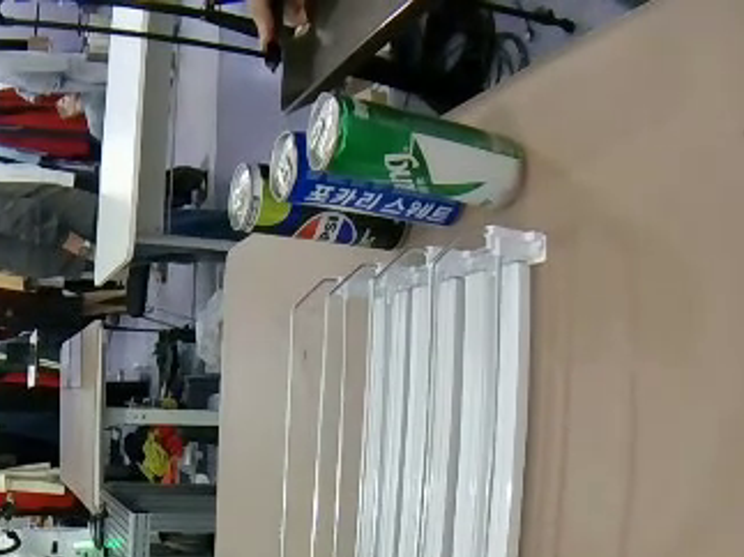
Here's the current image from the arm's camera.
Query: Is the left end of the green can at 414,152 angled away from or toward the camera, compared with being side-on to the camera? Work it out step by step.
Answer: Ends: left 307,130; right 520,179
Axis, right to left (right, down, forward): (-0.92, -0.14, -0.37)
Result: toward
